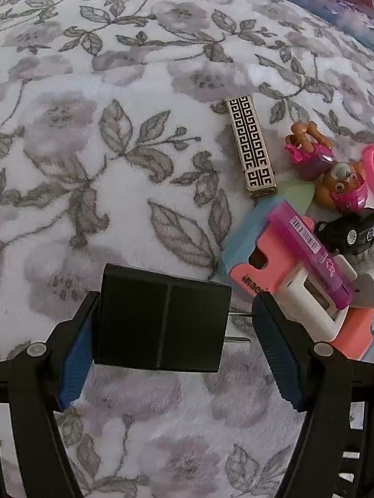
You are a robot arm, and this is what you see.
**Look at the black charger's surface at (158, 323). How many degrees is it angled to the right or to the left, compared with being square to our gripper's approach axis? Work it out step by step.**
Normal (right, down, forward): [0.18, -0.02, -0.98]
Fingers: [-0.05, -0.35, 0.94]
Result: Right by 8 degrees

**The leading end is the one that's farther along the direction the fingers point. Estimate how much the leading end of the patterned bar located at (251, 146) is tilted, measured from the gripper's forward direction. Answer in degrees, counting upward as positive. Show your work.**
Ends: upper (237, 97); lower (262, 197)
Axis, lower to upper (right, down, forward): [-0.11, -0.98, 0.16]
Fingers: [-0.05, -0.35, 0.94]
Result: 60

